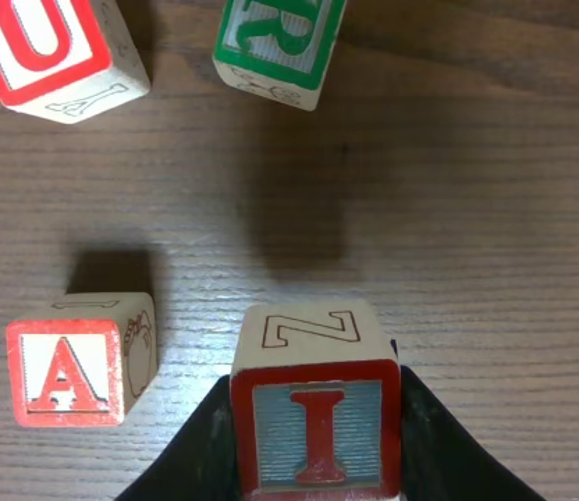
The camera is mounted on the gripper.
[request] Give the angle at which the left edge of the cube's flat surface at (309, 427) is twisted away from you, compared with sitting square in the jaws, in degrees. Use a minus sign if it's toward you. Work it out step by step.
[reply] Normal (right, down, forward): [0.02, 0.13, -0.99]
Line between the fingertips: [1.00, 0.01, -0.05]
Result: -4
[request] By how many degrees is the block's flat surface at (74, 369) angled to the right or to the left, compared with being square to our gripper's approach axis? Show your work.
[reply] Normal (right, down, forward): [-0.01, 0.17, -0.99]
Fingers: [0.04, -0.42, 0.91]
Result: 2° right
